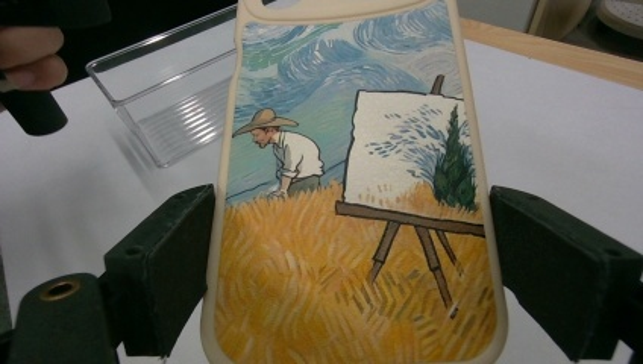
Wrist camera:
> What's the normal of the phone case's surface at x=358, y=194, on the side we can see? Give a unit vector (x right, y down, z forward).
(-0.07, -0.30, -0.95)
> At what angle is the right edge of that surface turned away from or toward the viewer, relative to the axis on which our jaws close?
Toward by 4 deg.
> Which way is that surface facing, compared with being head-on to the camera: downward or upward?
Up.
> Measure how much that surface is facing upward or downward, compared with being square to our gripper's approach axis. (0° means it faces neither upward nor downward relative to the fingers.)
Up by 36 deg.
